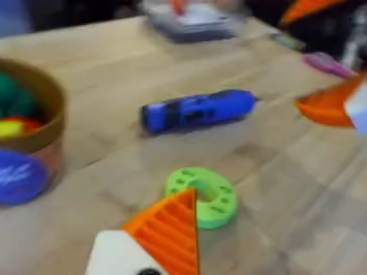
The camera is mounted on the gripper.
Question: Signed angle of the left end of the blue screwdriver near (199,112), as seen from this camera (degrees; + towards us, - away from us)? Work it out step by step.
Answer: Ends: left (141,122); right (257,101)
Axis, right to left (right, down, forward): x=-0.87, y=0.19, z=-0.45
Result: 31

